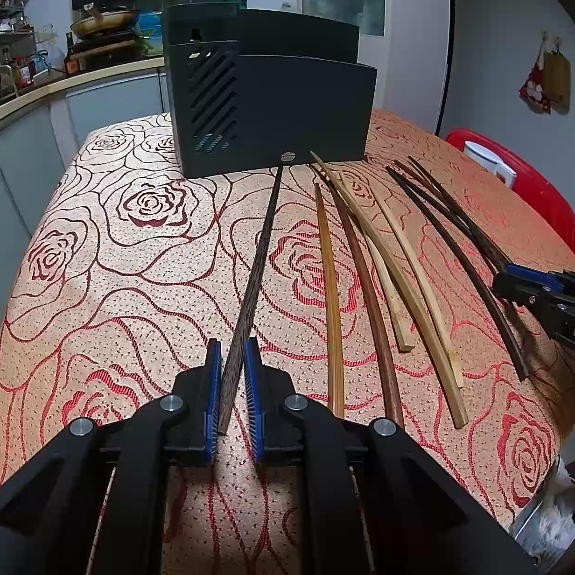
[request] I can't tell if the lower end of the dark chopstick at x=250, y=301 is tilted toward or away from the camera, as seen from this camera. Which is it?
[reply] toward the camera
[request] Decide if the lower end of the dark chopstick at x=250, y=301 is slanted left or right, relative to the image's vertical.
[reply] left
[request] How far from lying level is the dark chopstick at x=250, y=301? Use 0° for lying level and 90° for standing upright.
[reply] 1°
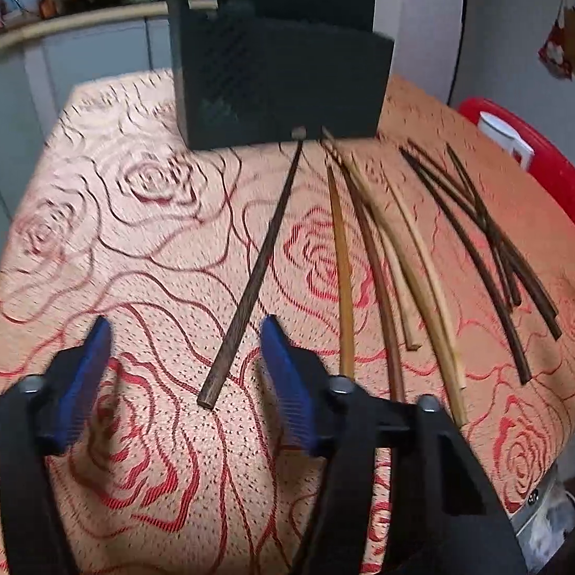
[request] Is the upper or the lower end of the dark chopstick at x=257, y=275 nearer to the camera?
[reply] the lower end
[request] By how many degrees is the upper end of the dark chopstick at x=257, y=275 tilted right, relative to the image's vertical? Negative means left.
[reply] 20
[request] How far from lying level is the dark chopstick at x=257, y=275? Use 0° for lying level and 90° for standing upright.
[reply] 0°
